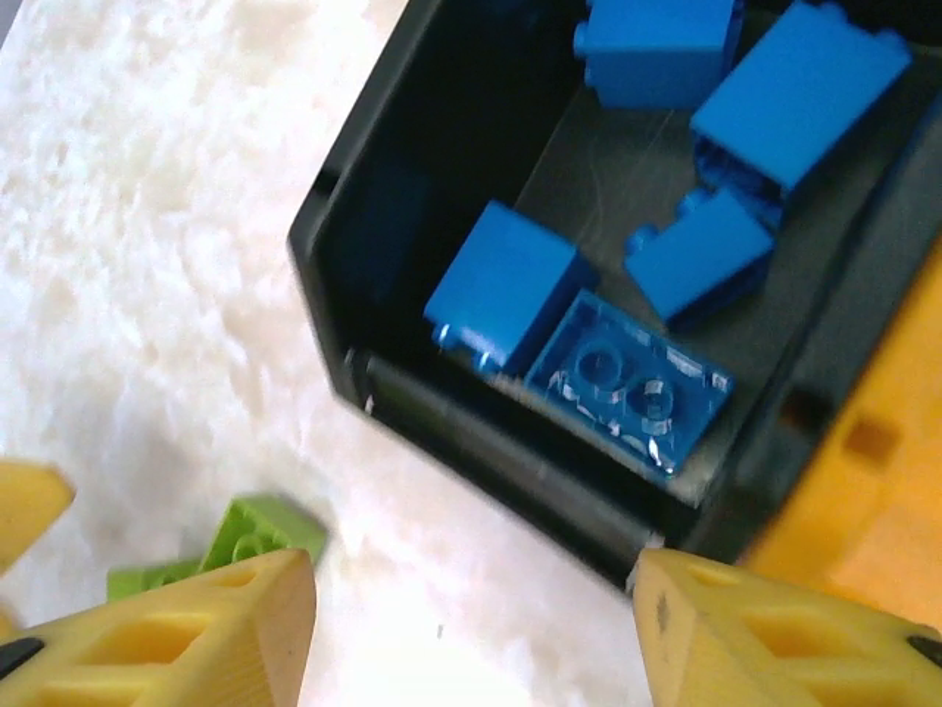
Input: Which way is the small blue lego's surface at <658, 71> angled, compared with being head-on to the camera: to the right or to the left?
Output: left
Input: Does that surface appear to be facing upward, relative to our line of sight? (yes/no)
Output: no
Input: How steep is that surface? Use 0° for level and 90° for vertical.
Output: 88 degrees
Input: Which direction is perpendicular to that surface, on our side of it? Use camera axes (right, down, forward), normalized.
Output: (-0.26, 0.96, -0.08)
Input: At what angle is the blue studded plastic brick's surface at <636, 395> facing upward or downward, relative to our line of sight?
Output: 0 degrees
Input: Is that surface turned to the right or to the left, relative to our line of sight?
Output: left
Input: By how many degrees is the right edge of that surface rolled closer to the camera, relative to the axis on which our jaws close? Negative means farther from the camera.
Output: 27
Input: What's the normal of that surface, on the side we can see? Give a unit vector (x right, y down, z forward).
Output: (-0.44, -0.07, -0.89)
